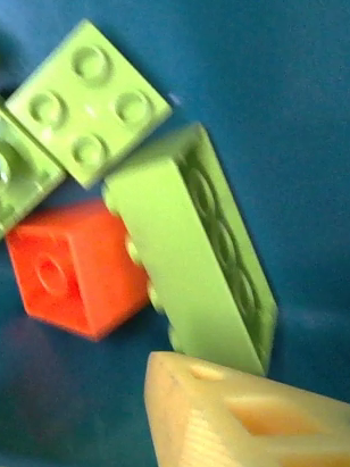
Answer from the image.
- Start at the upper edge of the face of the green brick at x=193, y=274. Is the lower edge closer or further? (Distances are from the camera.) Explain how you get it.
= Normal (right, down, forward): x=-0.20, y=0.44, z=-0.87
Result: Further
